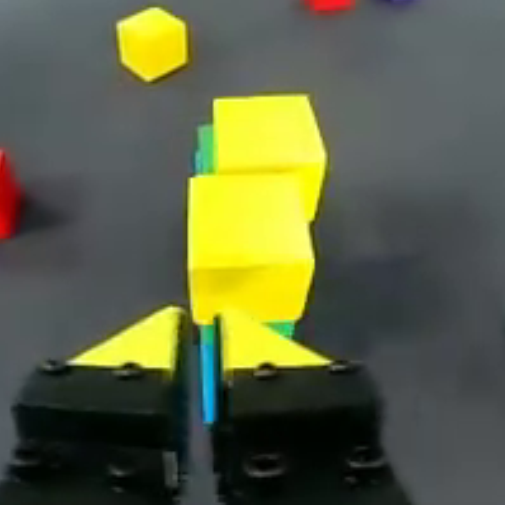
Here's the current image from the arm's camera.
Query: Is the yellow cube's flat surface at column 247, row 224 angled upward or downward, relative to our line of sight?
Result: Up
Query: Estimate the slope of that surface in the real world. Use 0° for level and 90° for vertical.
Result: 1 degree
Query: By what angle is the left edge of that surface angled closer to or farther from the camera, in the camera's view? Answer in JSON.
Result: {"direction": "closer", "degrees": 2}
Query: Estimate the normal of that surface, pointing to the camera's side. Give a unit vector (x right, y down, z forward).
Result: (0.03, -0.58, -0.81)
